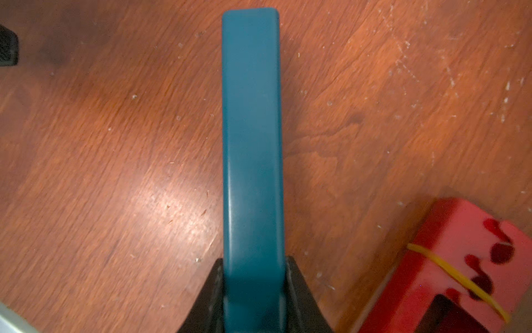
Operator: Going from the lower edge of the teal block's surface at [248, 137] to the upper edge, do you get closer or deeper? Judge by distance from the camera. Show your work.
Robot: Normal (right, down, forward): x=0.00, y=-0.11, z=-0.99
Result: deeper
